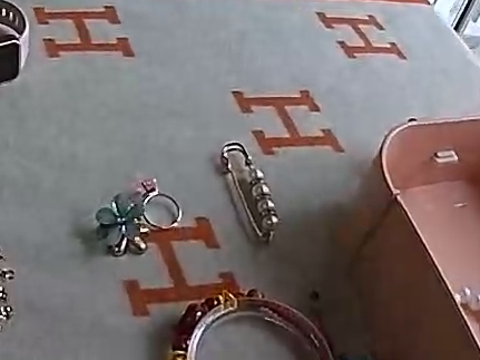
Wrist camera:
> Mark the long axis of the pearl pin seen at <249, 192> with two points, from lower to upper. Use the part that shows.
<270, 242> and <227, 142>
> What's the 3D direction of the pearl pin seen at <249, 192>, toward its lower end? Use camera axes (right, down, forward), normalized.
[0.32, 0.73, -0.60]
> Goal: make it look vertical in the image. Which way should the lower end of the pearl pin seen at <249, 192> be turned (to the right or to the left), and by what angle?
turn it 23° left
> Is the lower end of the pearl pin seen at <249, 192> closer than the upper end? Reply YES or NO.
YES
